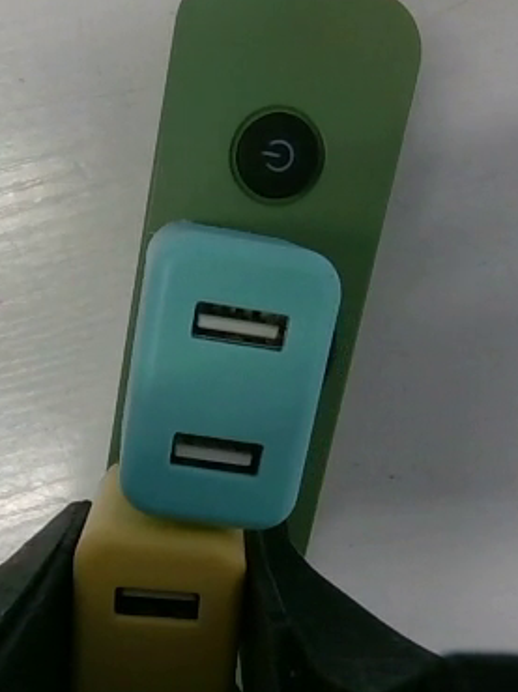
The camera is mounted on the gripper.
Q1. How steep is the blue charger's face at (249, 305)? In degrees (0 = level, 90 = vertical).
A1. 6°.

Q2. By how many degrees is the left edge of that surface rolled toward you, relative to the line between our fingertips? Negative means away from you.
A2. -3

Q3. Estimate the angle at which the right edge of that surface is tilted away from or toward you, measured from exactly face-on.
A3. Away by 1°.

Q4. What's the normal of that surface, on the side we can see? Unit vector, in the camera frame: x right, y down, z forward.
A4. x=0.03, y=0.17, z=-0.98

